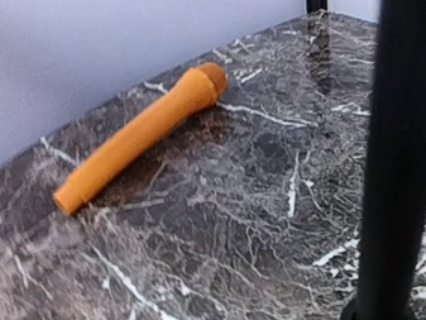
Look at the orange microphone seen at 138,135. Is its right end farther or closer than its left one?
Farther
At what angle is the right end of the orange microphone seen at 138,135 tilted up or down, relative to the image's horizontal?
Up by 39 deg
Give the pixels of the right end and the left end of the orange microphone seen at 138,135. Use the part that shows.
223,71 and 58,205
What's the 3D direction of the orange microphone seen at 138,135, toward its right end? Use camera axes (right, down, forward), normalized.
(0.67, -0.58, 0.46)
